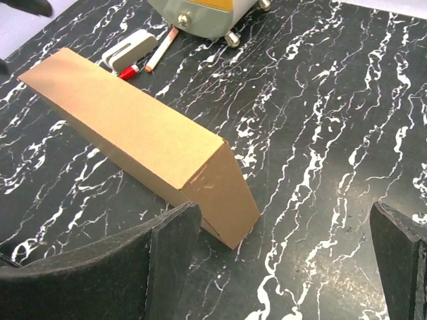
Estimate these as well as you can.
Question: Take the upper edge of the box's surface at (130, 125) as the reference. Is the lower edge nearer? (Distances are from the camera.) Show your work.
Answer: Normal (right, down, forward): (-0.29, -0.52, -0.81)
Result: yep

